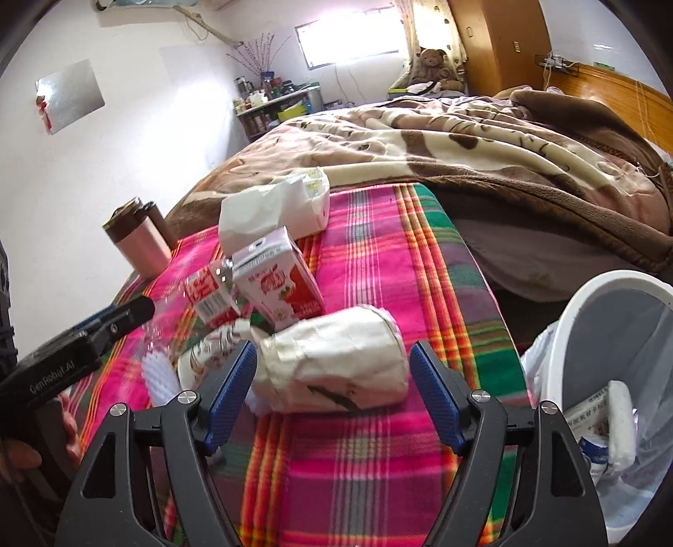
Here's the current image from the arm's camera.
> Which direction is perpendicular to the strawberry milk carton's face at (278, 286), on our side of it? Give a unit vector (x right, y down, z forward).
x=0.29, y=0.64, z=-0.71
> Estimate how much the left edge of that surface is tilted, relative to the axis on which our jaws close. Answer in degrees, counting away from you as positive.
-16
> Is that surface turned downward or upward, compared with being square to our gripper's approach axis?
Downward
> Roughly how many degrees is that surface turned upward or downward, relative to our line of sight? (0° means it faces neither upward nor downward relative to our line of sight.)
43° downward
